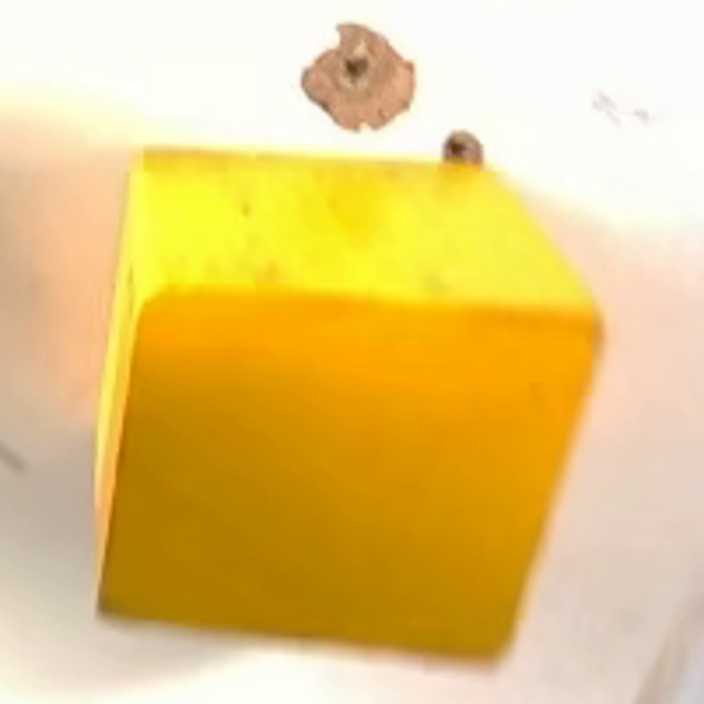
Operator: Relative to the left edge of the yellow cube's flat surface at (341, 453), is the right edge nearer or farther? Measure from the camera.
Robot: Farther.
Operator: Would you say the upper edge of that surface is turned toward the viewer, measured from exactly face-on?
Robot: Yep.
